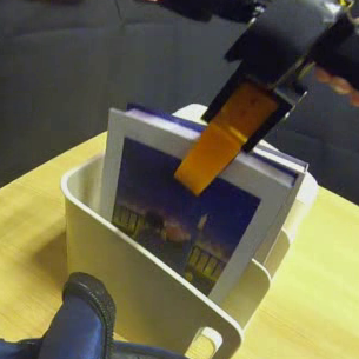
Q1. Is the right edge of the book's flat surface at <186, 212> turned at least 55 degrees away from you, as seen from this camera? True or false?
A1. False.

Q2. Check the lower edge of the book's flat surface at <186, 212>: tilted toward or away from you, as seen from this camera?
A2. Away from me.

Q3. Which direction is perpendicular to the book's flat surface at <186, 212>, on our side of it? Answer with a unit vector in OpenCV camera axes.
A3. x=-0.50, y=0.34, z=-0.80

